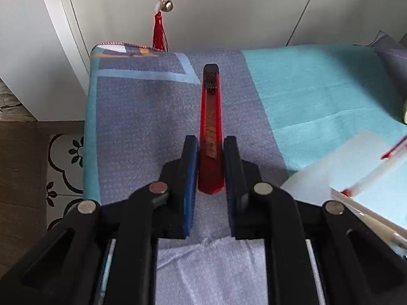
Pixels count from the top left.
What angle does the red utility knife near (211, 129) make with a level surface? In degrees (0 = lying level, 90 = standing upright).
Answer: 12°.
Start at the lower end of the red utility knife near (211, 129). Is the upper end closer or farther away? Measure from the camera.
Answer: Farther away.
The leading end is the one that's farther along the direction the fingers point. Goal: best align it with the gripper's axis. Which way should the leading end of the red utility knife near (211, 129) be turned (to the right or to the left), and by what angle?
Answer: 0°.
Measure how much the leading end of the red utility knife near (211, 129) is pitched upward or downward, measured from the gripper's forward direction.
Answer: 27° up.
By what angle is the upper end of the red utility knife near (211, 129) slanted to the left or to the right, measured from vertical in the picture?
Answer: 0°.
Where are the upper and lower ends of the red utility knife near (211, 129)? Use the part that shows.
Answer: (212, 63) and (211, 194)
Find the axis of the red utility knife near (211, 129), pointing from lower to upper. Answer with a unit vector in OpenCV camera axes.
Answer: x=0.03, y=-0.86, z=0.51
